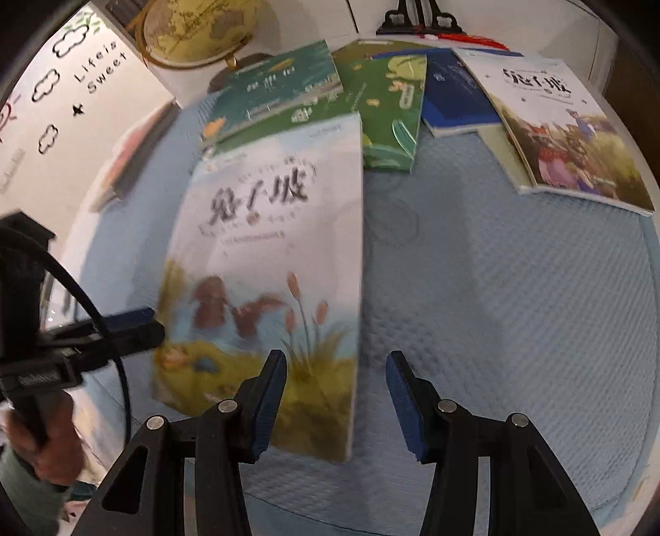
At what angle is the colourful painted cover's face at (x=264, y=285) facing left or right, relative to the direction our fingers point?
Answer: Left by 19°.
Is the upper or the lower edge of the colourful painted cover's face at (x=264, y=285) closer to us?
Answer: Lower.
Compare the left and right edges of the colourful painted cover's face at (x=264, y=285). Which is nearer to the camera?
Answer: Right.
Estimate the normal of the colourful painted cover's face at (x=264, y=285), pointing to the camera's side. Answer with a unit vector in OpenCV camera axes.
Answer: x=-0.29, y=-0.32, z=-0.90
